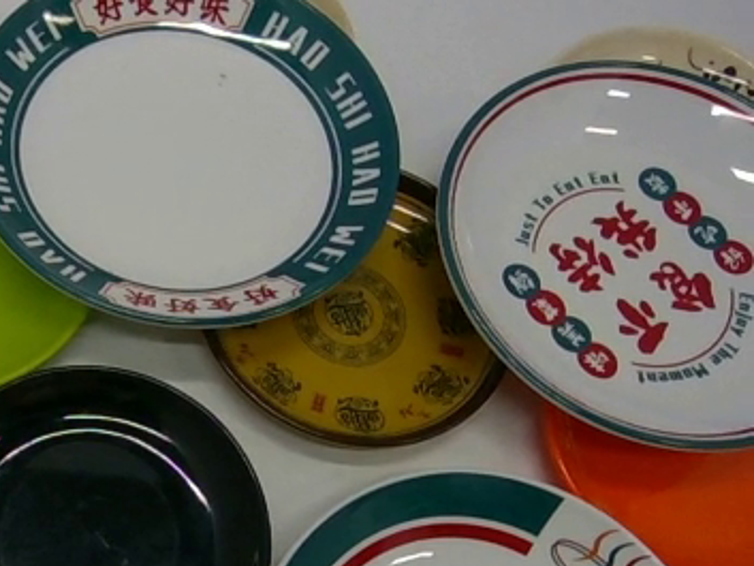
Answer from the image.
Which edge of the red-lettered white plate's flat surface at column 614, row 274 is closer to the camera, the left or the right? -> Left.
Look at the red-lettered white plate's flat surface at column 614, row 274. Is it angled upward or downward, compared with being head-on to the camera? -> Up.
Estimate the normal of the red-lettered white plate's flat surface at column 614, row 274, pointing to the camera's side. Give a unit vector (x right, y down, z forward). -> (0.37, -0.50, -0.78)
